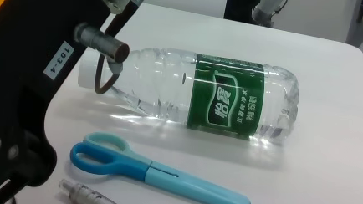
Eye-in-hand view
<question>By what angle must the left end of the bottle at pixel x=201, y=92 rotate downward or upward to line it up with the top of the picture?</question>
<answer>Turn it downward by 13°.</answer>
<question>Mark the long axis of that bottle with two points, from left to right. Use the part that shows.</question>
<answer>x=113, y=72 and x=296, y=114</answer>
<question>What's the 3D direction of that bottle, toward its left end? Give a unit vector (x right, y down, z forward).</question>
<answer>(-0.98, -0.21, 0.02)</answer>
